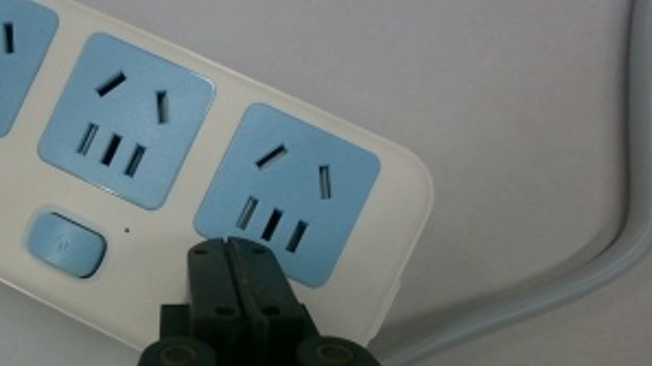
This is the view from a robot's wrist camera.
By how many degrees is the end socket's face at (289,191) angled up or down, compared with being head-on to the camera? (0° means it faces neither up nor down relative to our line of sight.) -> up by 7°
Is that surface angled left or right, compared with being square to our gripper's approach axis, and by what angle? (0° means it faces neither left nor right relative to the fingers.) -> left by 3°
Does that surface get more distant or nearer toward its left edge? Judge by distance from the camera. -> nearer
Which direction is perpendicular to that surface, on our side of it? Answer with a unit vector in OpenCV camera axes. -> x=0.23, y=-0.13, z=-0.96
